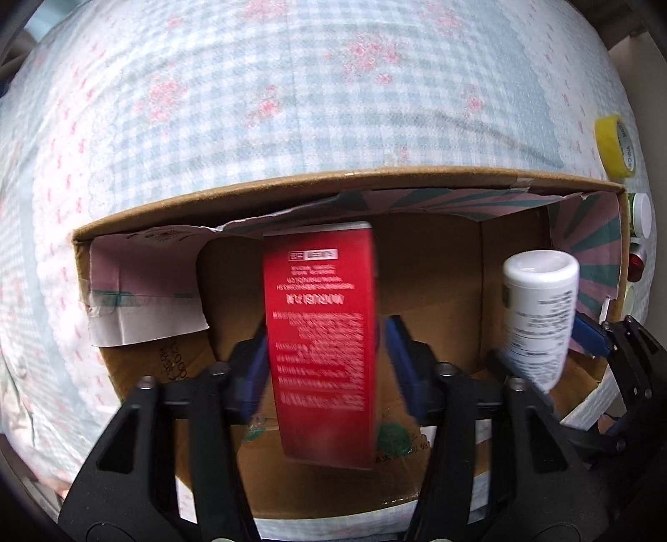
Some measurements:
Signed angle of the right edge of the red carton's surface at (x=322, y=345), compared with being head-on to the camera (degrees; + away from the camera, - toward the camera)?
-14

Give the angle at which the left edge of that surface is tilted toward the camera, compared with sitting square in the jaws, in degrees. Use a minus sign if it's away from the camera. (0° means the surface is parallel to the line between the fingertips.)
-12

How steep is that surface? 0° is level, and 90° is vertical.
18 deg.

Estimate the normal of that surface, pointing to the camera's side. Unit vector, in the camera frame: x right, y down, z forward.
(-0.19, 0.01, -0.98)

